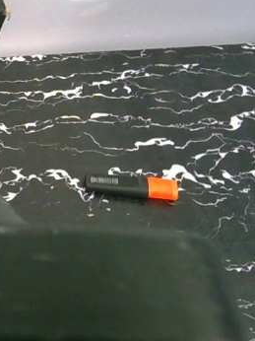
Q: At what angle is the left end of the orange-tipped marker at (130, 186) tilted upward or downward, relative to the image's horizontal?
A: 5° upward
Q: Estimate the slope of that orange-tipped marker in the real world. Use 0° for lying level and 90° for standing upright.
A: 7°
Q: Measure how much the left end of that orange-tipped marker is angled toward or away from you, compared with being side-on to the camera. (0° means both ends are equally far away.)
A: 4° toward me
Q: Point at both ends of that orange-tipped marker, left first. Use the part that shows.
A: (85, 182) and (178, 190)
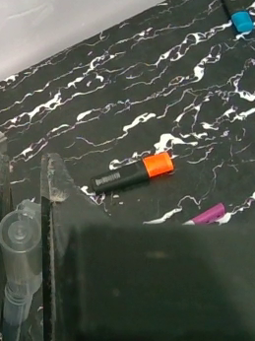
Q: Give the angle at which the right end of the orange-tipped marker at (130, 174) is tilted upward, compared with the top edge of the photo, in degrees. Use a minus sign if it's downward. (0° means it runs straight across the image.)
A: 18
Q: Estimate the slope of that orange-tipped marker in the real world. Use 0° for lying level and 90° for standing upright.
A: 3°
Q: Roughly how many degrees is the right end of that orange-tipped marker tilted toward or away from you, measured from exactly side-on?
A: 4° away from me
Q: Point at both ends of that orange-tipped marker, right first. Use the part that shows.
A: (171, 161) and (91, 187)
